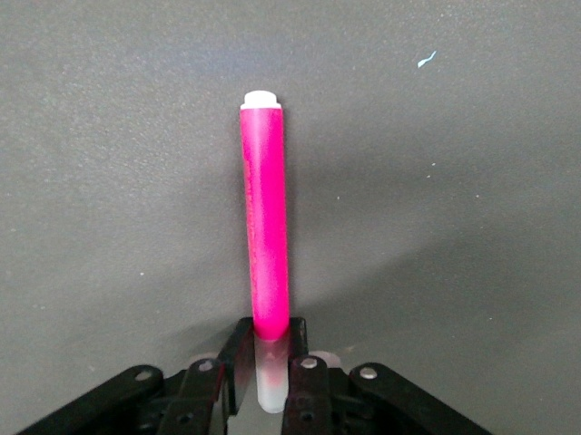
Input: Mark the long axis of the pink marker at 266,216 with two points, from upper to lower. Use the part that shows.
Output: 262,90 and 271,339
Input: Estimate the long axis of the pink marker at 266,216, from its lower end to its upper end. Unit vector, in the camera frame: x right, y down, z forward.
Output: [-0.02, -0.97, -0.24]
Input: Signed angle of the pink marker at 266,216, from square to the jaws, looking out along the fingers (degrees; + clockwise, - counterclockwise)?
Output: 0
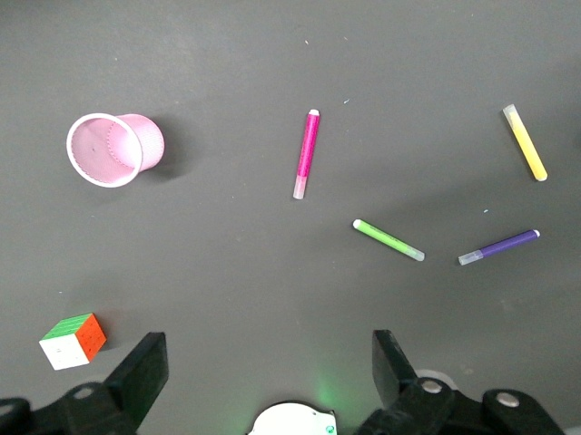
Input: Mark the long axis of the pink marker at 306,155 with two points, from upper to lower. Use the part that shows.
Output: 315,109 and 298,199
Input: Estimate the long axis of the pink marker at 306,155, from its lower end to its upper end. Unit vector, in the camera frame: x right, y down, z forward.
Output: [0.17, -0.94, -0.30]
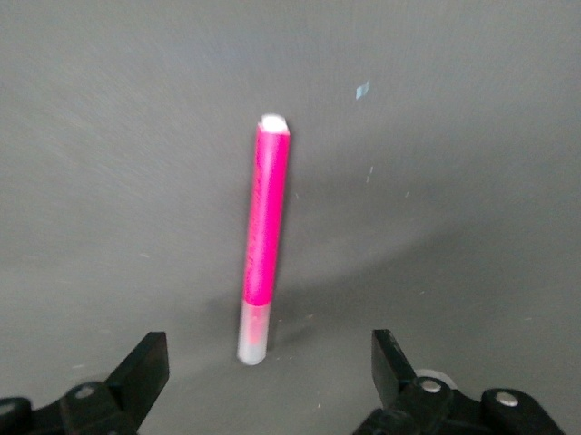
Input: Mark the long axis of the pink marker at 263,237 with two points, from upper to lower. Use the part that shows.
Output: 275,114 and 252,364
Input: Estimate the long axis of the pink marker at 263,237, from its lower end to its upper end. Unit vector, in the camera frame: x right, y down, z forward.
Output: [0.11, -0.97, -0.22]
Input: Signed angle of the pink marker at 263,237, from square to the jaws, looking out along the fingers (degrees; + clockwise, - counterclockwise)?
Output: 7
